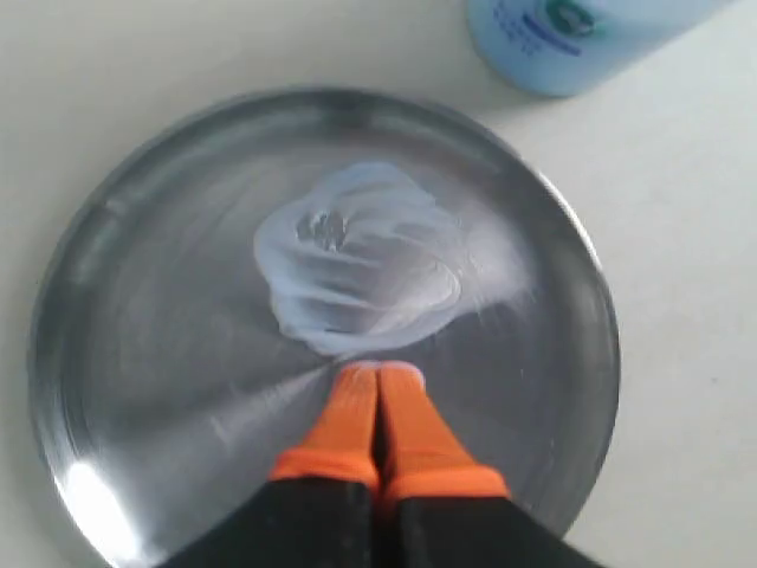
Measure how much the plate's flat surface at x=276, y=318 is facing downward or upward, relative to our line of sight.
7 deg down.
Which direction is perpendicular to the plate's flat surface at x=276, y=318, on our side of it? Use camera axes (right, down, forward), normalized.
(0.07, 0.06, -1.00)
